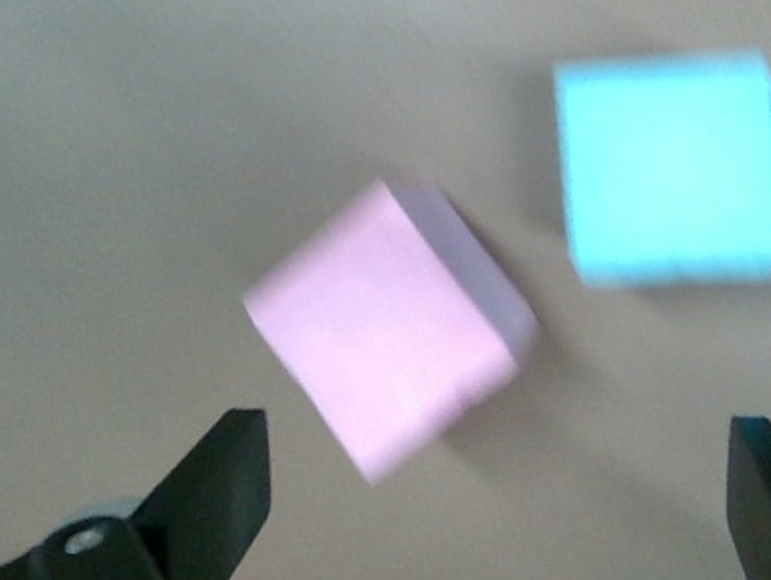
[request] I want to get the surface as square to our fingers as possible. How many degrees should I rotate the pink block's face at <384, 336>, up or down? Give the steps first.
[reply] Normal (right, down, forward): [-0.34, 0.13, -0.93]
Fingers: [0.20, -0.25, 0.95]
Result: turn it down by 7°
